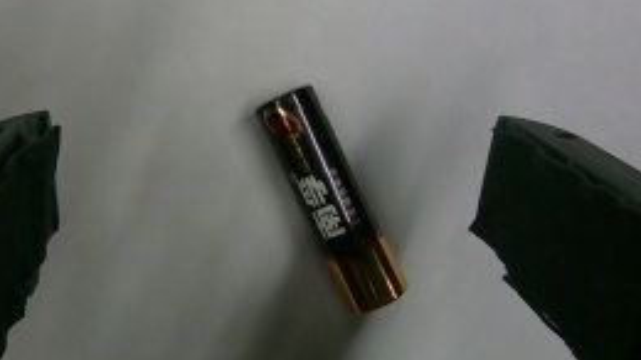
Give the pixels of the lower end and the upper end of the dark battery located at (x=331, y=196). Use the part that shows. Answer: (x=382, y=306) and (x=283, y=94)
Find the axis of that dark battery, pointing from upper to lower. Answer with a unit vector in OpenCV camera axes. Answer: (0.42, 0.90, 0.11)
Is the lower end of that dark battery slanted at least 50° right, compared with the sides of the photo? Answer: no
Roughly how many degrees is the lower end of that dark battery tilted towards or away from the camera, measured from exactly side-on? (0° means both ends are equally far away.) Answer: away by 9°
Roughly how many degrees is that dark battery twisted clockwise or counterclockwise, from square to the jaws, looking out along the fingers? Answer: counterclockwise by 26°
